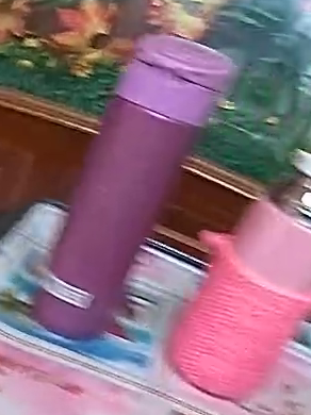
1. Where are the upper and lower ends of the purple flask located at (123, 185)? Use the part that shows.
(187, 39) and (65, 336)
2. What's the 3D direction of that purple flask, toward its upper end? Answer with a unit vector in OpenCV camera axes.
(0.36, -0.89, -0.27)
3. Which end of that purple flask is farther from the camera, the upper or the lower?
lower
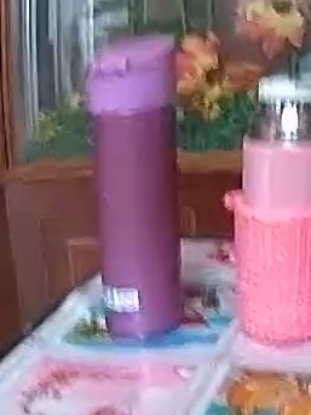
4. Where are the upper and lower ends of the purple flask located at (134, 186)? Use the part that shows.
(130, 37) and (146, 336)
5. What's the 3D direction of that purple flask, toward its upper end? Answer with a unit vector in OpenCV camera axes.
(-0.08, -0.97, -0.22)
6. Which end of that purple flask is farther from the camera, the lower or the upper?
lower
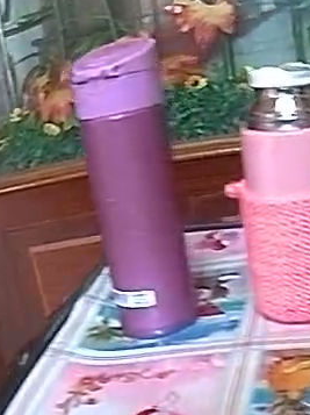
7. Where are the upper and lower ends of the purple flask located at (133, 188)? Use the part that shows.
(107, 41) and (163, 336)
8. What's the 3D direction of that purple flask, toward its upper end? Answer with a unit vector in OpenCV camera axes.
(-0.19, -0.95, -0.24)
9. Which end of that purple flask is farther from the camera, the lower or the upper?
lower
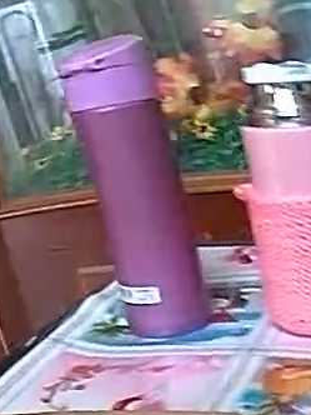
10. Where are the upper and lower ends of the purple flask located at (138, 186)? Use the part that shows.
(95, 41) and (173, 336)
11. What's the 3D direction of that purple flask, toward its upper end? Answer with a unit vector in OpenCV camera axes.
(-0.19, -0.97, -0.15)
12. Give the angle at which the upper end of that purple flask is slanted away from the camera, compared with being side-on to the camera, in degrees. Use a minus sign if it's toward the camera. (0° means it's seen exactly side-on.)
-7
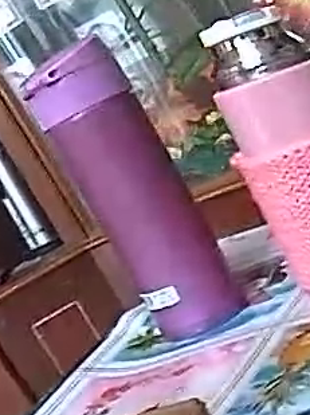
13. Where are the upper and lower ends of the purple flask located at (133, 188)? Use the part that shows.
(53, 52) and (211, 328)
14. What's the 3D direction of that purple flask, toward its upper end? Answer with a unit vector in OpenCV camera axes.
(-0.46, -0.88, -0.09)
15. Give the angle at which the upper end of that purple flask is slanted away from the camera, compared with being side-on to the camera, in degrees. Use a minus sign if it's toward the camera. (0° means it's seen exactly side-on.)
-3
